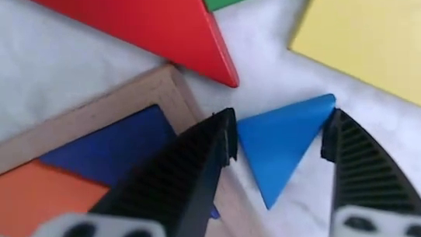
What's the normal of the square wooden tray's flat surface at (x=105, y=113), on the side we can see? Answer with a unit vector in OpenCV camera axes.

(-0.16, 0.50, -0.85)

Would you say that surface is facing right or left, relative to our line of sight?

left

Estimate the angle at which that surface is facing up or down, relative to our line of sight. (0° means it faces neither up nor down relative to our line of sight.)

31° down

